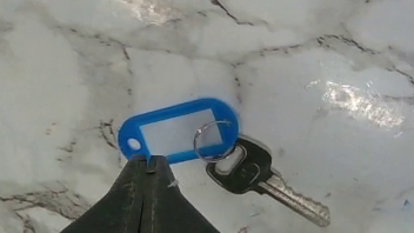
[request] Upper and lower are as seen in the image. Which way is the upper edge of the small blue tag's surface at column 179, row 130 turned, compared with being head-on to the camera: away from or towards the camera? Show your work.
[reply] Normal (right, down, forward): (-0.17, 0.41, -0.90)
Result: towards
